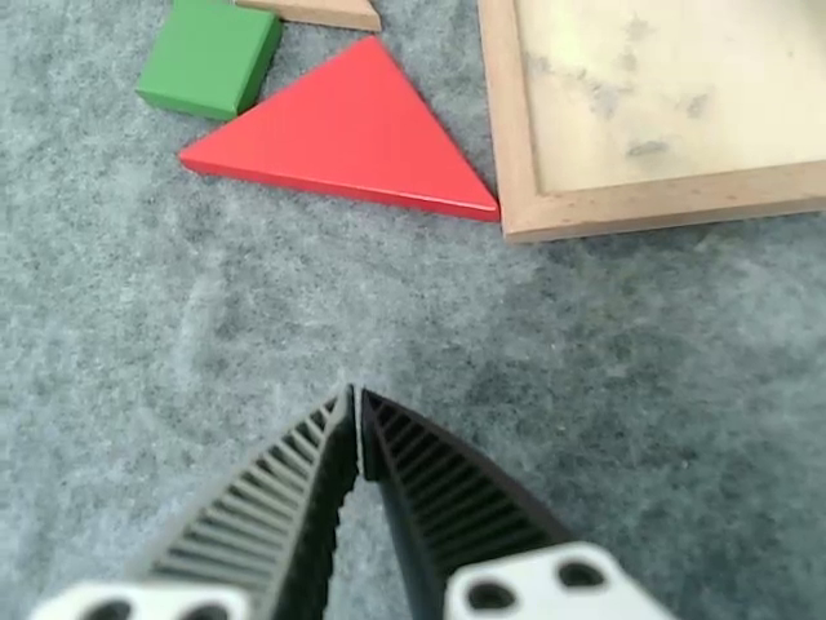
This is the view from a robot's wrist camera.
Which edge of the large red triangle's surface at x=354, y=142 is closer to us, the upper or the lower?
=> The lower edge
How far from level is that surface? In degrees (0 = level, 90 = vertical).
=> 5 deg
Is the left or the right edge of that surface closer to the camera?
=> The right edge
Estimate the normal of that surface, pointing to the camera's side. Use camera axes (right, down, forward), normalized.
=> [-0.13, -0.28, -0.95]
